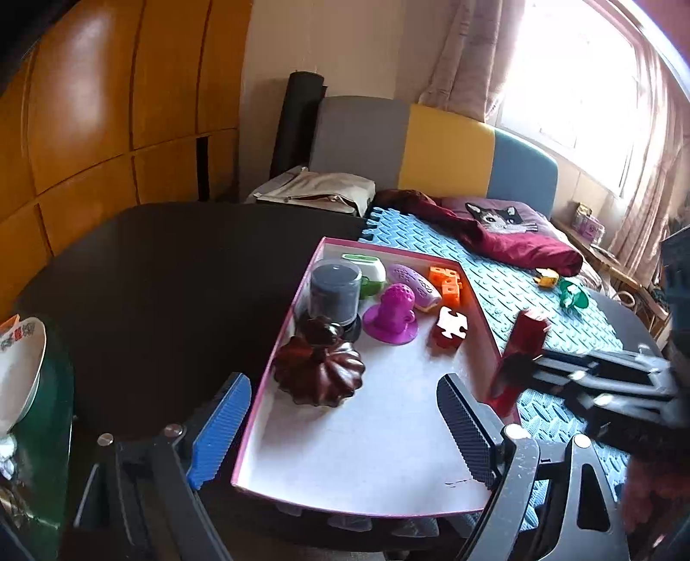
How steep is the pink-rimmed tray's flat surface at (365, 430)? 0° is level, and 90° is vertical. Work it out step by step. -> Normal (right, down, forward): x=0.12, y=-0.81, z=-0.57
Up: x=0.08, y=-0.81, z=-0.58
Result: 2 degrees
